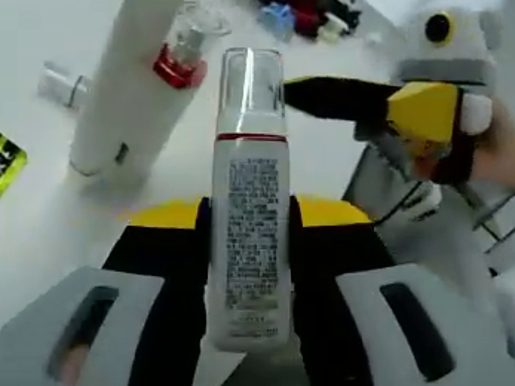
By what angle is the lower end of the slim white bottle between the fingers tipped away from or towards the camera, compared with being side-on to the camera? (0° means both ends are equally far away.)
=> 4 degrees towards
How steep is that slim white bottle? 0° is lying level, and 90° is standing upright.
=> 28 degrees
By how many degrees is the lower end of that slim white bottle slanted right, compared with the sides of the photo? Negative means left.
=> 0
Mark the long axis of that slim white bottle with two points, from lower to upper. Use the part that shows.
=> (x=250, y=351) and (x=249, y=49)
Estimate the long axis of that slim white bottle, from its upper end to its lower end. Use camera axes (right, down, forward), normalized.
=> [0.01, 1.00, -0.09]
